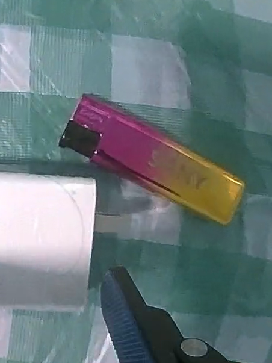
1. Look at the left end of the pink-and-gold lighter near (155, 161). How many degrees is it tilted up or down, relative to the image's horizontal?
29 degrees up.
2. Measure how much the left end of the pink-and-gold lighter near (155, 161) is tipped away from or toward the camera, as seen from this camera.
16 degrees toward.
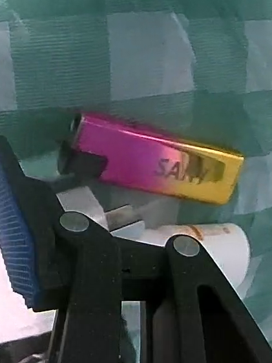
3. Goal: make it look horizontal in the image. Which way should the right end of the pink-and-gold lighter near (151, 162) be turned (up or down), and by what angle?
Turn it 15 degrees up.
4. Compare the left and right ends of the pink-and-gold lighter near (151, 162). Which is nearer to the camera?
Left.
